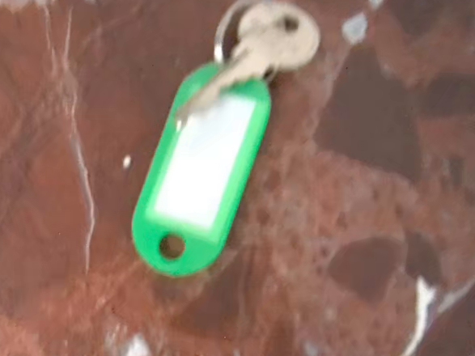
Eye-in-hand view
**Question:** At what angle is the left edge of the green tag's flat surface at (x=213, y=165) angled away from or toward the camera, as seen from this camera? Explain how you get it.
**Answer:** Normal (right, down, forward): (0.12, -0.21, -0.97)
Result: toward the camera by 5 degrees

